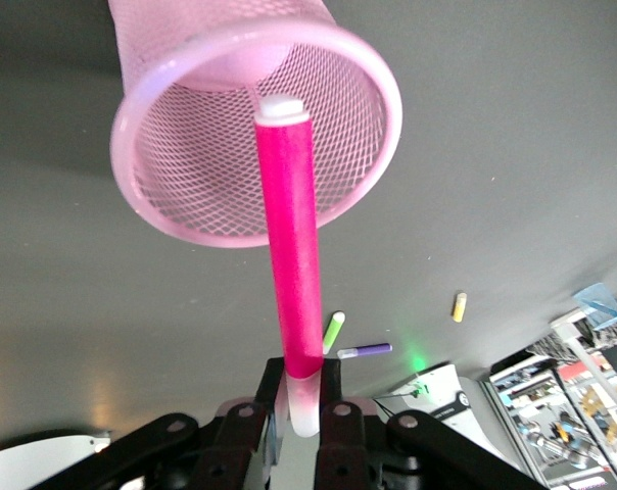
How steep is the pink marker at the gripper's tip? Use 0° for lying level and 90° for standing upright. 23°.
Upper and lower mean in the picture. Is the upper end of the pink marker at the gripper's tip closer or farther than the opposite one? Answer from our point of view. Closer.
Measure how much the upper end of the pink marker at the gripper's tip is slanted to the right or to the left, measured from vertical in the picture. 4° left.
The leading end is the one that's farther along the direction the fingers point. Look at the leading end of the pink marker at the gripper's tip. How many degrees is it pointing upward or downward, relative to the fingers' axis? 61° down.
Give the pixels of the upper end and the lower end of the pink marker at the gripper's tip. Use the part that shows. (282, 94) and (309, 436)
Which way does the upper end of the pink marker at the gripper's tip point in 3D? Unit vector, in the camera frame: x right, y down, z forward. (-0.04, -0.83, -0.55)
